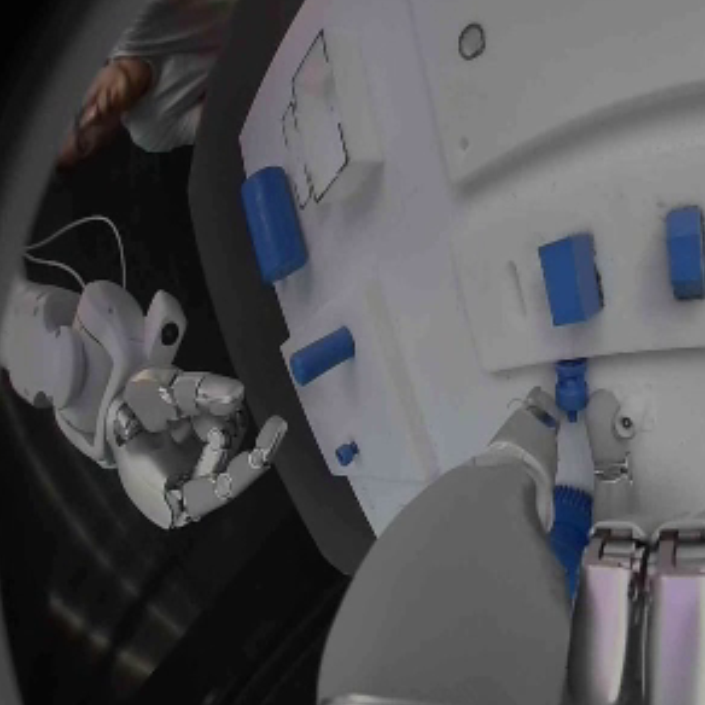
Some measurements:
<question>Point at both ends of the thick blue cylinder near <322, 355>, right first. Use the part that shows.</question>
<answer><353, 339> and <292, 373></answer>
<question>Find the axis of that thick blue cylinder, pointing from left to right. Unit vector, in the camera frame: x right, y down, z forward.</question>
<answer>x=0.81, y=-0.34, z=0.47</answer>
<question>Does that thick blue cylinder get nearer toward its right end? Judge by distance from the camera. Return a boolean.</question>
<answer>False</answer>
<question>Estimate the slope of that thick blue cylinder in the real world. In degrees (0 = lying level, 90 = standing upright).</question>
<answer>86°.</answer>
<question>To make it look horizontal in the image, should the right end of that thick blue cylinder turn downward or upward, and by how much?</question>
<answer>Turn it 29° down.</answer>
